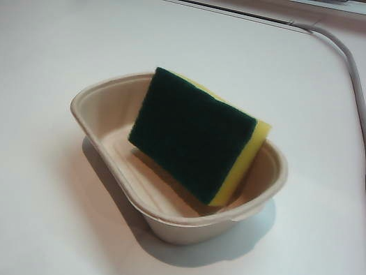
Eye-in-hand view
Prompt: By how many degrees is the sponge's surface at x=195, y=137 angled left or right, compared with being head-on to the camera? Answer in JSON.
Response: {"direction": "left", "degrees": 34}

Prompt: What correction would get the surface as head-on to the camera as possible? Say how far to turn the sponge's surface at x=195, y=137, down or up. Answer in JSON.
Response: {"turn": "down", "degrees": 8}

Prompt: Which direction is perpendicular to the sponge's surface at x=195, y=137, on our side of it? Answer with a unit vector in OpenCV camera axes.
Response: x=-0.58, y=-0.11, z=-0.81

